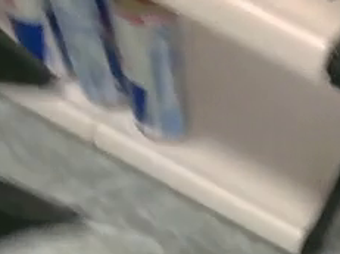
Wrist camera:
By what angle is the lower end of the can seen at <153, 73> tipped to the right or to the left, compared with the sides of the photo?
7 degrees right
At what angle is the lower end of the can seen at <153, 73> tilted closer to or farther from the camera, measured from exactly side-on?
41 degrees farther
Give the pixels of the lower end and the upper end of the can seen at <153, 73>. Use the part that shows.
<160, 140> and <144, 0>
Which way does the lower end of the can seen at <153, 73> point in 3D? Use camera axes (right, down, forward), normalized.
[0.03, 0.71, 0.70]
